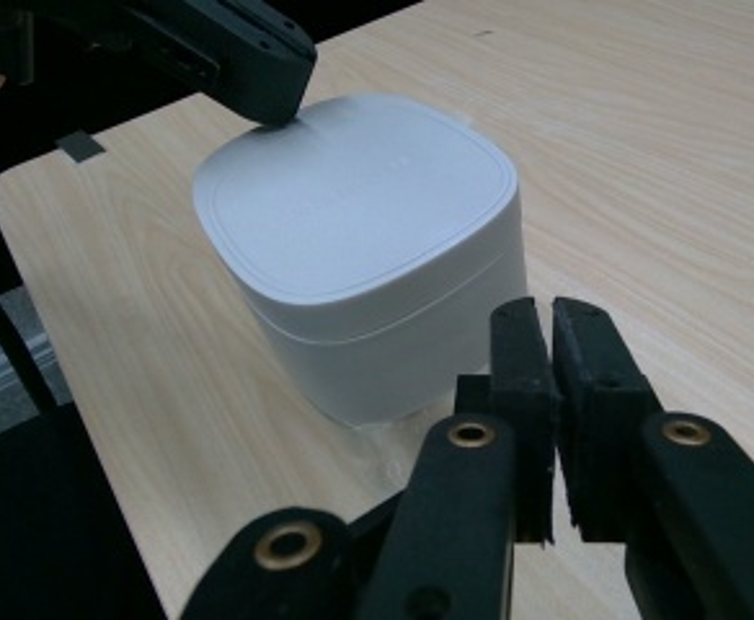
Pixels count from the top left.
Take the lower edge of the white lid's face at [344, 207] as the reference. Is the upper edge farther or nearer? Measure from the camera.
farther
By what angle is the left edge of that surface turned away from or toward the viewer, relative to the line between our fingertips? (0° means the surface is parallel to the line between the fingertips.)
6° away
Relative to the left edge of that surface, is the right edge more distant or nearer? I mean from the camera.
nearer
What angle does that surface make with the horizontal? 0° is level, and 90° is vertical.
1°
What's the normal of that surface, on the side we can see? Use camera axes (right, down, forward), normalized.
(-0.25, -0.65, -0.72)
